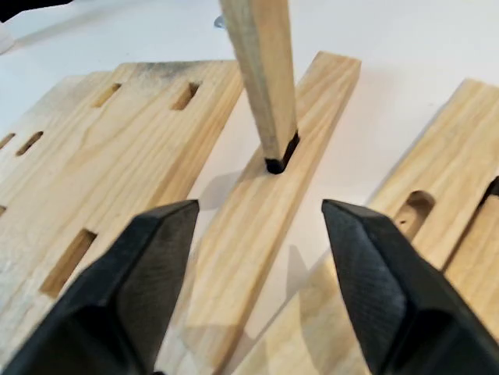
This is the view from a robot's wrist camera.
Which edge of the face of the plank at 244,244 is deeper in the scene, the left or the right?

left

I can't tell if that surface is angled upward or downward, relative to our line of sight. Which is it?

up

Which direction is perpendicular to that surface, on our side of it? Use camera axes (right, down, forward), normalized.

(-0.23, -0.54, -0.81)

